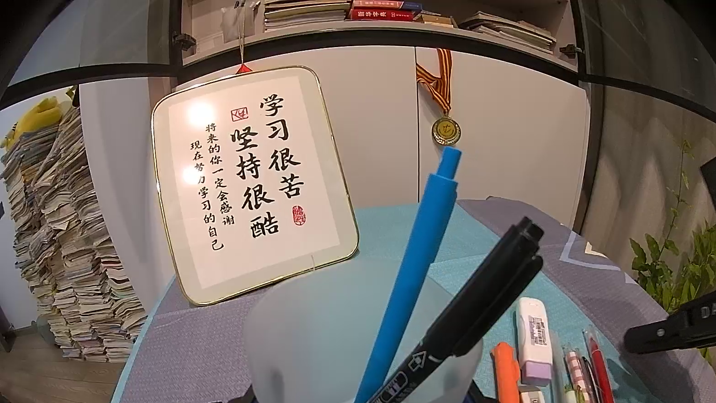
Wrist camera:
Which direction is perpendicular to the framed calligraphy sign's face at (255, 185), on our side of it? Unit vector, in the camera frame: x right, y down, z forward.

x=0.35, y=-0.18, z=-0.92

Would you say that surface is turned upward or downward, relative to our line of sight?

Upward

